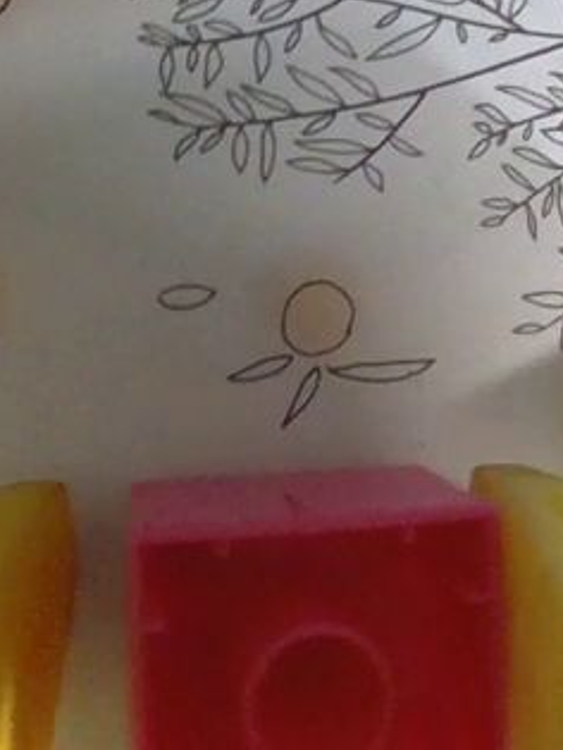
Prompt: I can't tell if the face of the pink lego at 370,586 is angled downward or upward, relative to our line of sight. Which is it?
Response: Down

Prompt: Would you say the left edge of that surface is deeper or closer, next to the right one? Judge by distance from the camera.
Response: Closer

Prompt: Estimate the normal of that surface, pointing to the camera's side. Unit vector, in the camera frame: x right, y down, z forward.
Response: (0.14, 0.18, -0.97)

